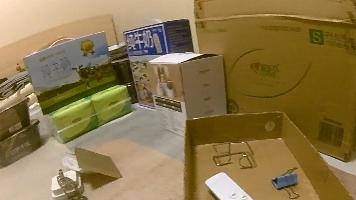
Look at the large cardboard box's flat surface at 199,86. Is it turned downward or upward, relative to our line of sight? Downward.
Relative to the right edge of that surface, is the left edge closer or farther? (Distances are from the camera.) Closer.
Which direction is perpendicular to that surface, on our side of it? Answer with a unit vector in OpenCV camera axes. [0.60, 0.15, -0.78]
